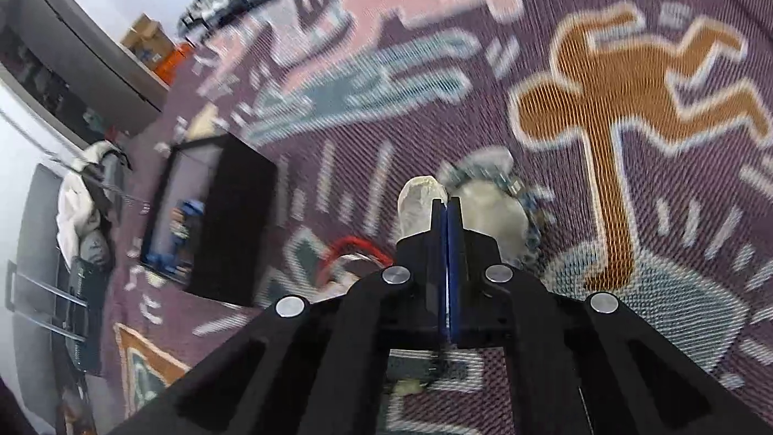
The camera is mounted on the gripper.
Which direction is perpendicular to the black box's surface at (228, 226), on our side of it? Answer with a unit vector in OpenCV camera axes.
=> (0.87, -0.02, -0.49)
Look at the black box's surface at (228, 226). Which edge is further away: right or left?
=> the right edge
